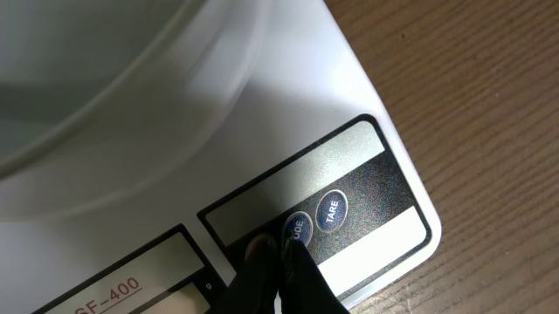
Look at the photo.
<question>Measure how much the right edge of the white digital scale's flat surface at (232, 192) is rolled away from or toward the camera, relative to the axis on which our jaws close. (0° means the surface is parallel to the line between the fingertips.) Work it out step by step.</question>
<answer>Normal (right, down, forward): (0.11, 0.10, -0.99)
Line between the fingertips: (1.00, 0.01, -0.01)
Result: 7° away</answer>
